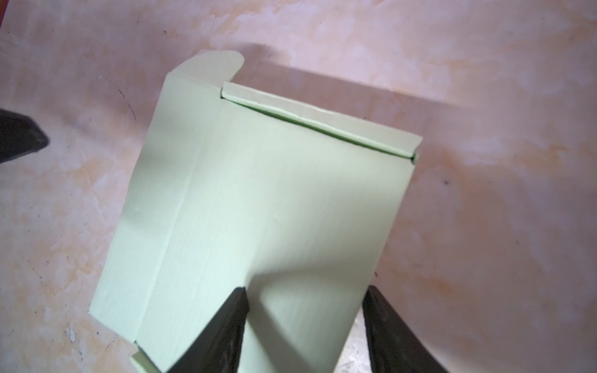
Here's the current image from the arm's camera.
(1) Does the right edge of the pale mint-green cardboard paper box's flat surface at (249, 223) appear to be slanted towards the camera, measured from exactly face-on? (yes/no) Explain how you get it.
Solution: Normal (right, down, forward): (-0.33, -0.07, -0.94)
Result: Yes
